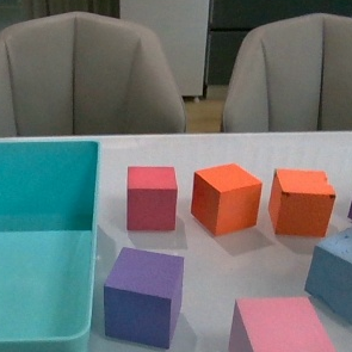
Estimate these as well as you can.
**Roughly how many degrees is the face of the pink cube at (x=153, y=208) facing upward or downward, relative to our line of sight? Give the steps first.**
Normal (right, down, forward): x=0.08, y=0.46, z=-0.89
Result: 31 degrees downward

